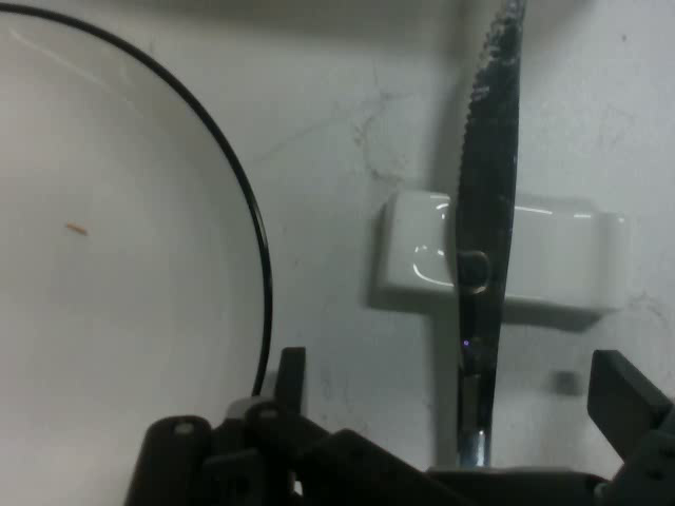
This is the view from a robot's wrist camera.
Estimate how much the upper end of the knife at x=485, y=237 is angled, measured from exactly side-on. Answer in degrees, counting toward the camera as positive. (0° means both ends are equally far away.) 5
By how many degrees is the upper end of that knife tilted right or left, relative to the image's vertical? 3° right
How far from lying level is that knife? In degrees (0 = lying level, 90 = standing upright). 13°
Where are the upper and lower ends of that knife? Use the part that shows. x=499, y=0 and x=473, y=468
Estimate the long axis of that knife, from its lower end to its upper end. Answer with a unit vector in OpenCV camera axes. x=0.03, y=-0.99, z=-0.10
